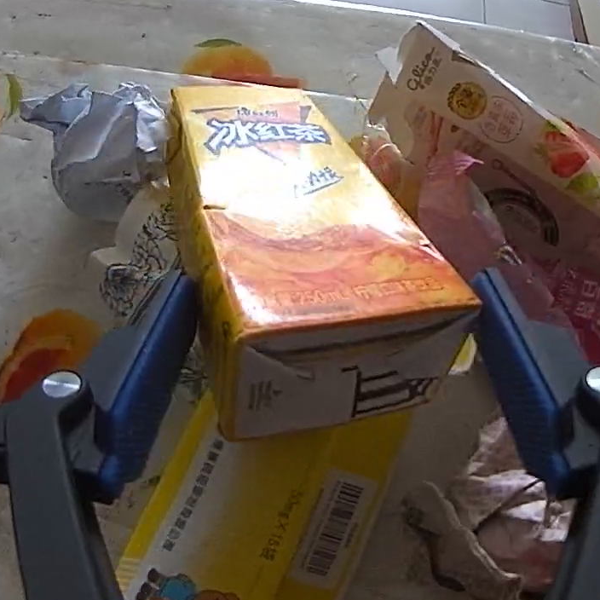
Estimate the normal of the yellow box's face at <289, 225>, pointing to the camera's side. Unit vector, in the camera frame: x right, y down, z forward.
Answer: [0.14, -0.71, -0.69]
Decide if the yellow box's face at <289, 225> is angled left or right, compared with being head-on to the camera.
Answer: right
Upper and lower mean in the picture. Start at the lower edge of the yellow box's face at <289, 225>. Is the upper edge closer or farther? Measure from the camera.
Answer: farther
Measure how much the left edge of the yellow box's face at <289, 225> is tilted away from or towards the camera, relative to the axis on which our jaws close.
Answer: towards the camera by 10°
